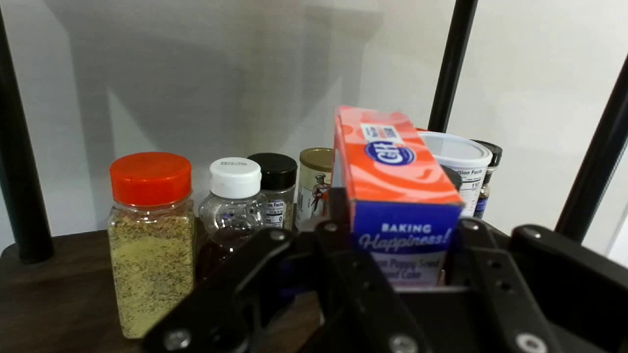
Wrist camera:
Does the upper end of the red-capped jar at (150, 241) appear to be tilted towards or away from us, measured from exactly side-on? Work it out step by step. Ends: upper (151, 151); lower (150, 337)
Axis, lower to upper (right, down, forward): x=0.15, y=-0.93, z=-0.33
Result: Towards.
